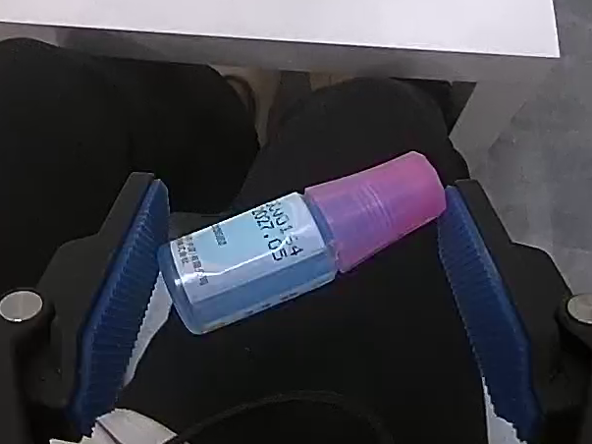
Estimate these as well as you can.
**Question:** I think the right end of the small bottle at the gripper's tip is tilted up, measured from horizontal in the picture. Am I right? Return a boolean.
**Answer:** True

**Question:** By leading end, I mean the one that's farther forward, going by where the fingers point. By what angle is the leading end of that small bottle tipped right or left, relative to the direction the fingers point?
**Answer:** Right by 62°

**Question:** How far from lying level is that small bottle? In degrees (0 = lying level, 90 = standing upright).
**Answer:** 13°

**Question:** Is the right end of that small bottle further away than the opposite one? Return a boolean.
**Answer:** True

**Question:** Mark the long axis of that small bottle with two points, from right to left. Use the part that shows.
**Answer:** x=435, y=172 and x=171, y=300

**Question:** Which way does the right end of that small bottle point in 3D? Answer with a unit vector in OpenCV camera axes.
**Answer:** (0.87, -0.41, 0.28)

